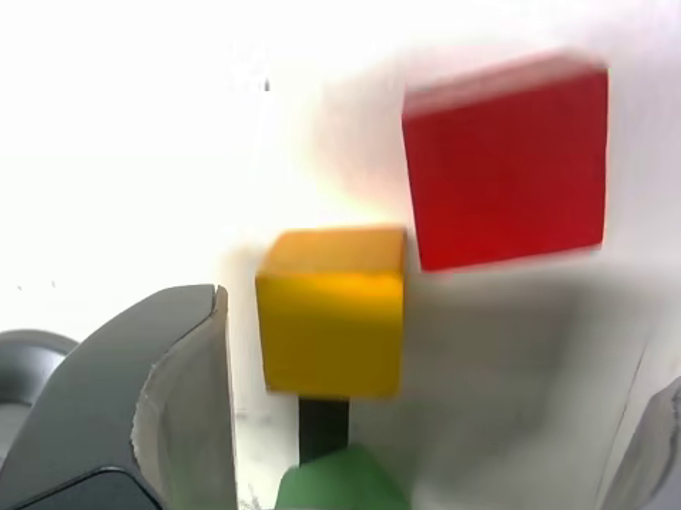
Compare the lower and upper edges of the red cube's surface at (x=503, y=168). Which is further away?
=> Lower
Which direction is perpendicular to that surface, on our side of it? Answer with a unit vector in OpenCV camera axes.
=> [-0.12, 0.37, -0.92]
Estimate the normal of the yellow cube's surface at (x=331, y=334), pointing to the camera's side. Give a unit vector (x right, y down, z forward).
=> [-0.10, 0.36, -0.93]
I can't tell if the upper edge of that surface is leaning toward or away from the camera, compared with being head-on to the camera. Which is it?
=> Toward
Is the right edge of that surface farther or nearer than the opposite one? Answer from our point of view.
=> Nearer
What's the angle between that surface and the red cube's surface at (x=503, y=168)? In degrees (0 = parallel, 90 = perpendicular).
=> 1 degree
